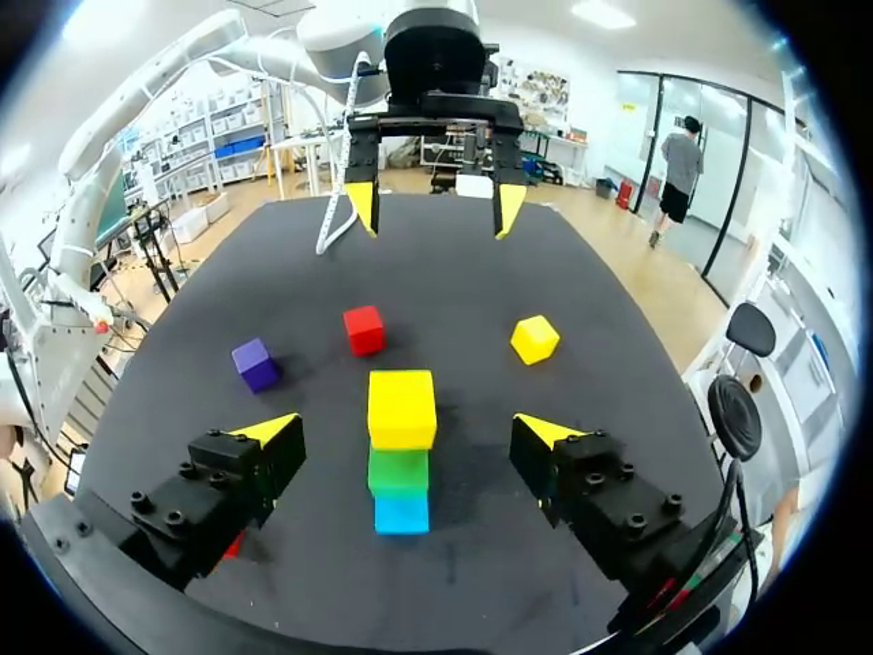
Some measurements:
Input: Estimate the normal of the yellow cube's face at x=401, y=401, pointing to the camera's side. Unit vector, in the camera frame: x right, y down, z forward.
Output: [0.08, -0.71, -0.70]
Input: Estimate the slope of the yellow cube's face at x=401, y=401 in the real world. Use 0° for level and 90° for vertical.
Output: 0°.
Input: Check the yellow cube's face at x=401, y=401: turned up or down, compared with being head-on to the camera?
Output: Up.
